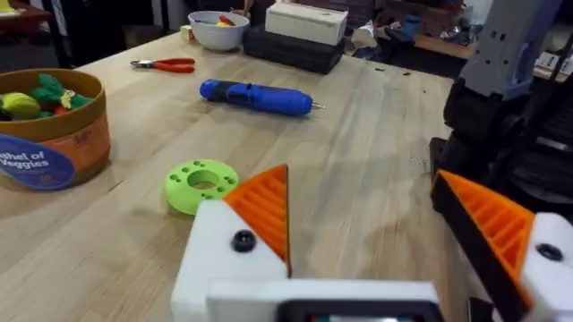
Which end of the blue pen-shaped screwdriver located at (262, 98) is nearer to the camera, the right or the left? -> Right.
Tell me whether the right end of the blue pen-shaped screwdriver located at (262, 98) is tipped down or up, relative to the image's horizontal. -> Down.
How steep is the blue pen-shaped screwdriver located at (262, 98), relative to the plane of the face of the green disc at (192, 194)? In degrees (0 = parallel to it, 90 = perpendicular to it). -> 2 deg.
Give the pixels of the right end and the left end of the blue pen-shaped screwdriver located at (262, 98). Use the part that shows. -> (323, 108) and (200, 88)
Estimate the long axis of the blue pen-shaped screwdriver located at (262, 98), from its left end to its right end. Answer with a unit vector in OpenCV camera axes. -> x=0.98, y=0.18, z=-0.12
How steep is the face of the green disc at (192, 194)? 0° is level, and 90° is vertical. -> 1 deg.
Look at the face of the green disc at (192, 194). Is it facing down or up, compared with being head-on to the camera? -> Up.
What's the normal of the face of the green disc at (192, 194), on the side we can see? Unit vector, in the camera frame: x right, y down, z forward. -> x=0.11, y=-0.81, z=-0.58
